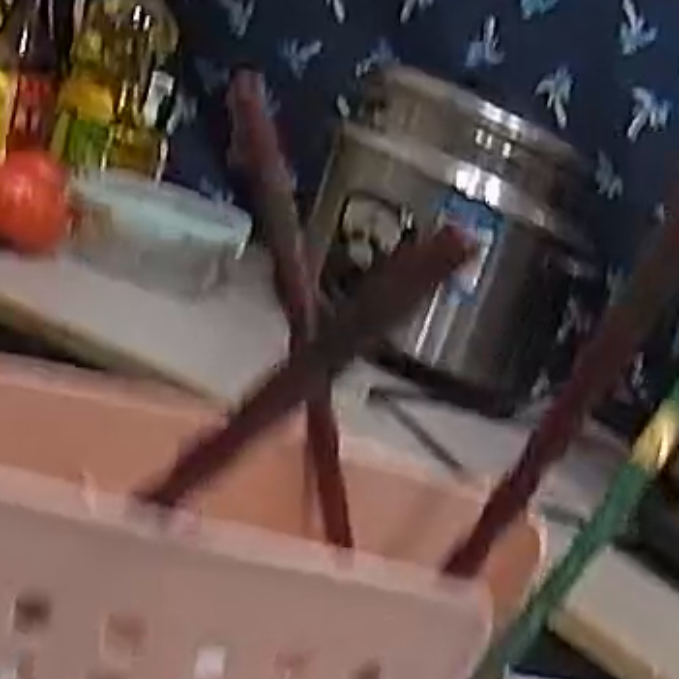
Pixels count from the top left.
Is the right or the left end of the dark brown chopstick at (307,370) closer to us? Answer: The right end
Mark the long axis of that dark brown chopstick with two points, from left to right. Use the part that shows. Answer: (147,512) and (464,230)
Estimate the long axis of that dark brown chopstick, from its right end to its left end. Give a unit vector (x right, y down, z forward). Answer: [-0.71, 0.63, 0.30]
